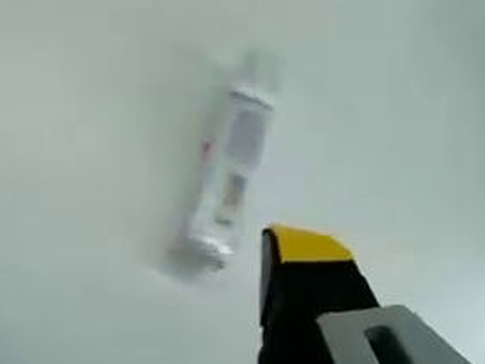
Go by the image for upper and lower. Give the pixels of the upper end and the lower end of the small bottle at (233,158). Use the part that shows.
(258,53) and (200,259)
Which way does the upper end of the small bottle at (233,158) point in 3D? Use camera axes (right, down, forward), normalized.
[0.23, -0.89, 0.39]
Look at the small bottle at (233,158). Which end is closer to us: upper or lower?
lower
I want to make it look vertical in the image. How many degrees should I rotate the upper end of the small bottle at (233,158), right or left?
turn it 16° left
